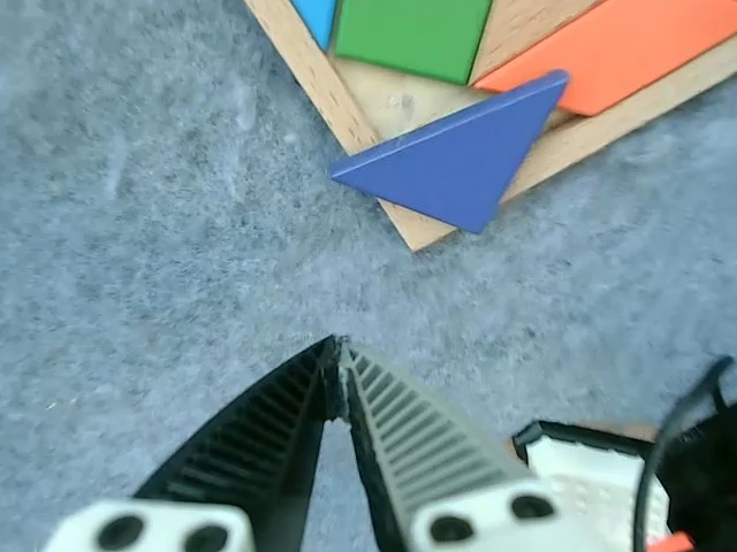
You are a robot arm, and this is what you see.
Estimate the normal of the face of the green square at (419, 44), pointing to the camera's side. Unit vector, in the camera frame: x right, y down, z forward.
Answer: [0.01, 0.47, -0.88]
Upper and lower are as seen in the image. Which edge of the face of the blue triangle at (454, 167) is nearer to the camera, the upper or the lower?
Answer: the upper edge
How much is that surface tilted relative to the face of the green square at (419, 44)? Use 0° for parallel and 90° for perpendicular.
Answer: 10 degrees
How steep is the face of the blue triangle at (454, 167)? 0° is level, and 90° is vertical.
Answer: 9 degrees
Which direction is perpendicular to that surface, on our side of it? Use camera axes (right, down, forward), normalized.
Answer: [-0.01, 0.62, -0.79]
